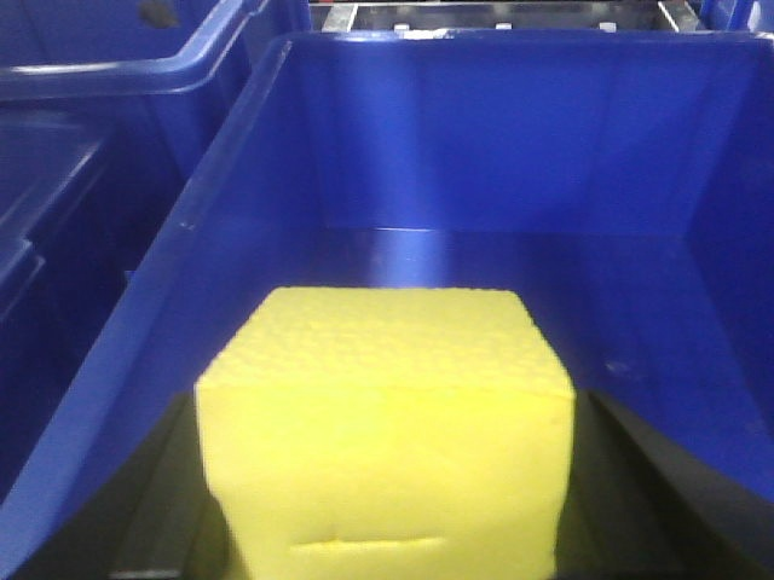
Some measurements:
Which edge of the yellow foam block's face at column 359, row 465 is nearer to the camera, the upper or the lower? Upper
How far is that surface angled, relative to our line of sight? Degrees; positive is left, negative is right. 3
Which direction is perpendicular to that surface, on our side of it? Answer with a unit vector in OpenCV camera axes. x=0.00, y=0.28, z=-0.96
